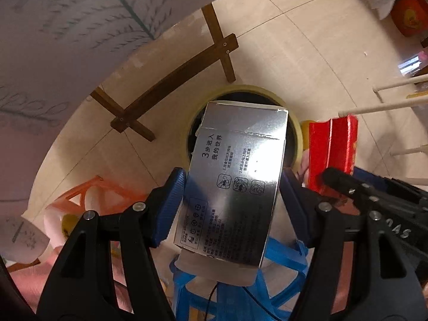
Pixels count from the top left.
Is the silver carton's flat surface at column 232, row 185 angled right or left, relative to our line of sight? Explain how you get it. Normal (right, down, forward): x=-0.25, y=-0.18, z=-0.95
Result: Left.
